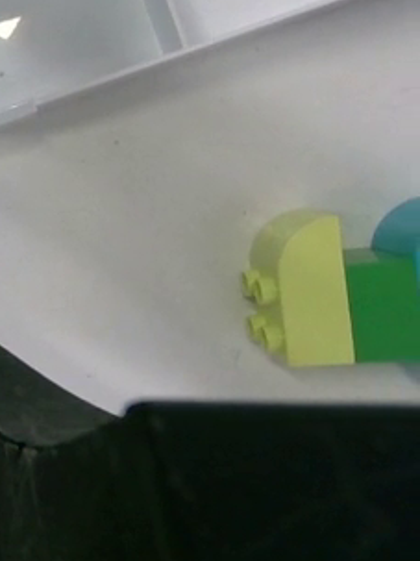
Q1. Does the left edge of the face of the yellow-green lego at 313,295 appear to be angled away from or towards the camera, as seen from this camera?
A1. Towards the camera.

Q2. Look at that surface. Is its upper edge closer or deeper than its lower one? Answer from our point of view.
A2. Closer.

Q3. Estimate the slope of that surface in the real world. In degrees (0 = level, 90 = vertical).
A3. 2 degrees.

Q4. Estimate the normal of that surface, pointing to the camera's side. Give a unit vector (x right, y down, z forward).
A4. [0.19, 0.14, -0.97]

